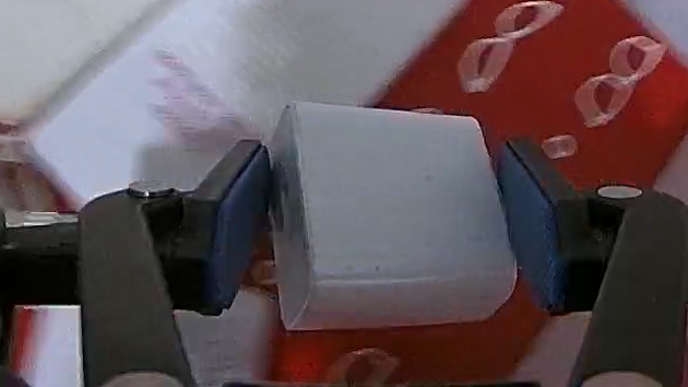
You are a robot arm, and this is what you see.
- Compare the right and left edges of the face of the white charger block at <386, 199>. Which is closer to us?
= The left edge
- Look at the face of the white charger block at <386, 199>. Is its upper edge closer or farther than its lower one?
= Farther
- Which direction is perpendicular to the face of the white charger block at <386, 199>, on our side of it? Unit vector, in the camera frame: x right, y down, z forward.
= (0.18, -0.44, -0.88)
